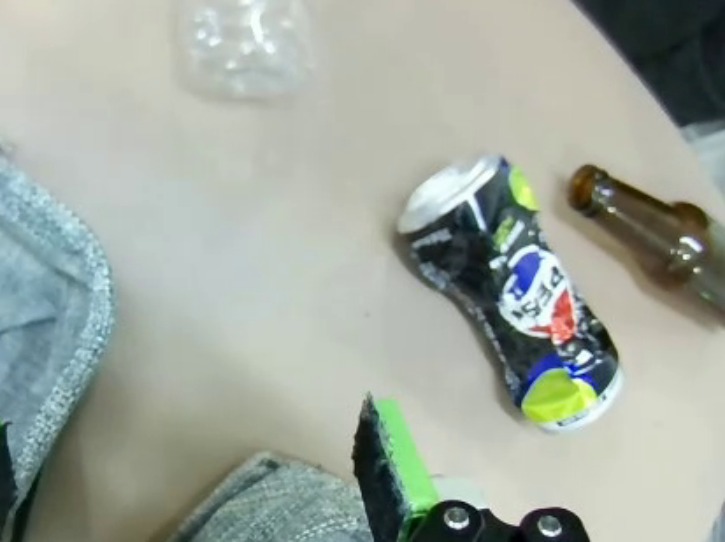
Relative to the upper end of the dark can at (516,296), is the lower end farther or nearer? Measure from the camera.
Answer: Farther.
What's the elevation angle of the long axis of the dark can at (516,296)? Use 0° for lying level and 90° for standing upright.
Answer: 1°.
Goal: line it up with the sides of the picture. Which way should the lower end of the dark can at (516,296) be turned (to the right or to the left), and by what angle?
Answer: Turn it 32° left.
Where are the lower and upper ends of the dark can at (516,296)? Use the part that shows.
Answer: (589,423) and (434,175)
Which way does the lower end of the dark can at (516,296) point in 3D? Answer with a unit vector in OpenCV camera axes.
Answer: x=0.59, y=0.79, z=0.18
